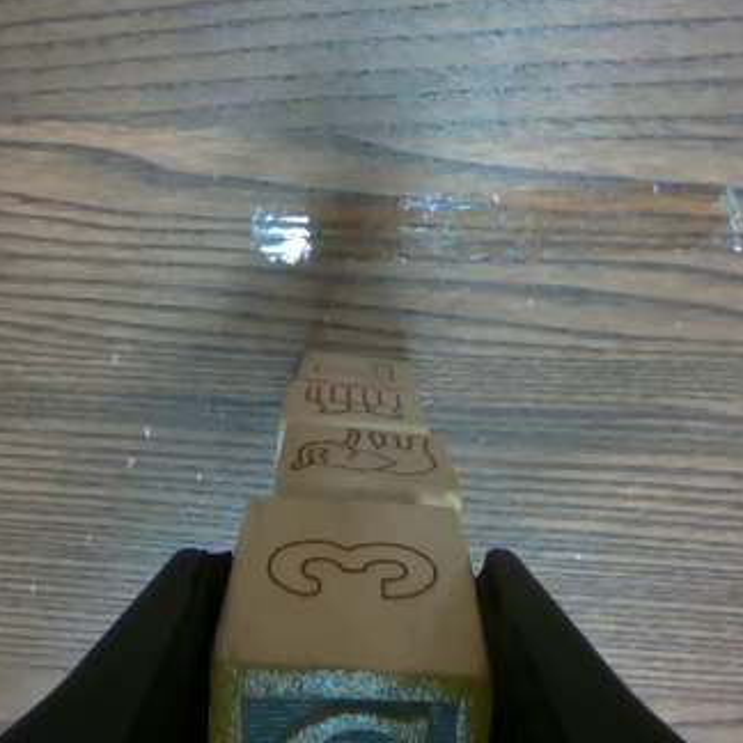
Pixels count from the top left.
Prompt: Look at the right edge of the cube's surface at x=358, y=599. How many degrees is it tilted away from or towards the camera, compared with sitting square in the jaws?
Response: 3° away from the camera

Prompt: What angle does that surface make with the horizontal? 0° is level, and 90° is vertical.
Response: 76°

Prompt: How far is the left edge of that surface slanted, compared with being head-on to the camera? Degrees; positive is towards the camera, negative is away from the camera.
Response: 8

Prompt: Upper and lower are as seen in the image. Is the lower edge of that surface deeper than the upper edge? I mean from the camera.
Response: No

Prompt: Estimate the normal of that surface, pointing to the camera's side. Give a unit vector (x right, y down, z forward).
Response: x=0.10, y=-0.88, z=-0.46

